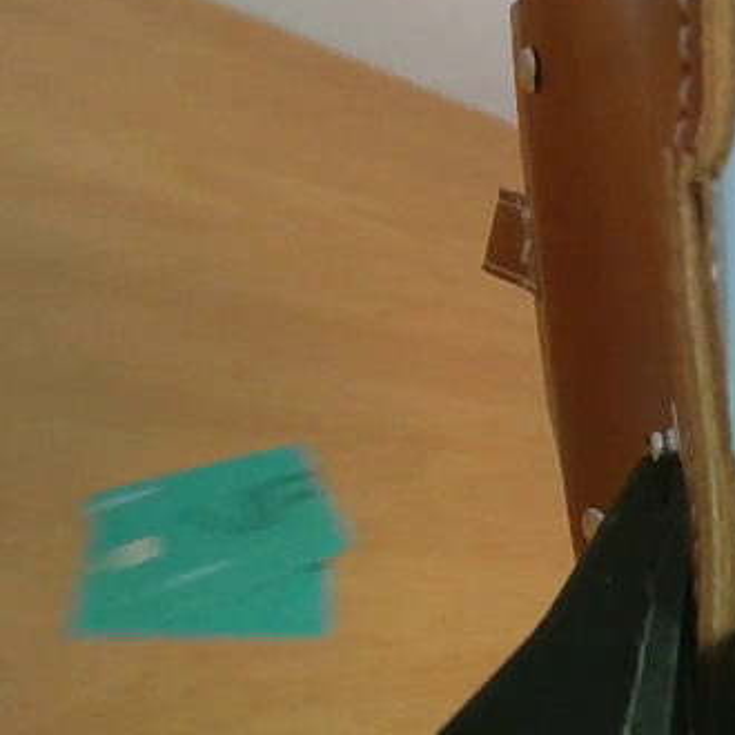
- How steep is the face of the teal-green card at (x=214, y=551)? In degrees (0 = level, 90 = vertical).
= 0°.
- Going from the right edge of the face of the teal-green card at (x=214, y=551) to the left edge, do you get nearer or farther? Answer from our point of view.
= Nearer.
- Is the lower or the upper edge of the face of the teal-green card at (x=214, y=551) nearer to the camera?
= Lower.
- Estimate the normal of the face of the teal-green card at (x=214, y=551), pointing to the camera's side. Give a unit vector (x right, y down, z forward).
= (0.42, -0.60, -0.68)
